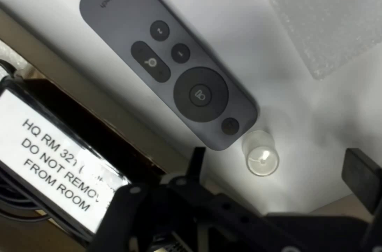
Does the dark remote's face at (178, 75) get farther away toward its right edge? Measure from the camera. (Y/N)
N

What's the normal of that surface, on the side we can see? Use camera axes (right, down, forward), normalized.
[-0.14, 0.23, -0.96]

